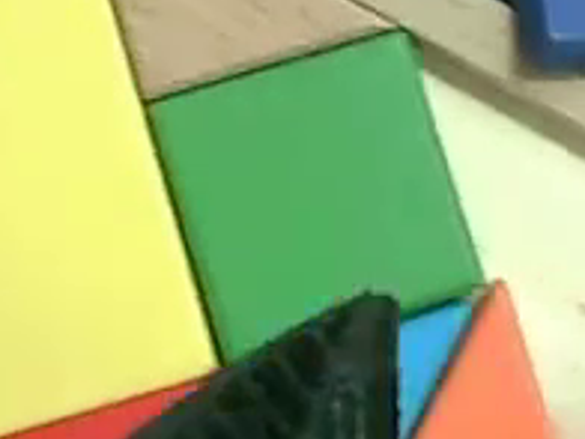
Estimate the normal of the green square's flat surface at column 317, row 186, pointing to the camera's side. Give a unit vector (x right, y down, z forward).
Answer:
[-0.05, 0.00, -1.00]
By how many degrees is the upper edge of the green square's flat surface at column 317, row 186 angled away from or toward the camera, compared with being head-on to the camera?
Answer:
Away by 1 degree.
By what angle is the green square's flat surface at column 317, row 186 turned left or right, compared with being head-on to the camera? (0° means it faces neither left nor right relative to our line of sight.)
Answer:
Left by 2 degrees.
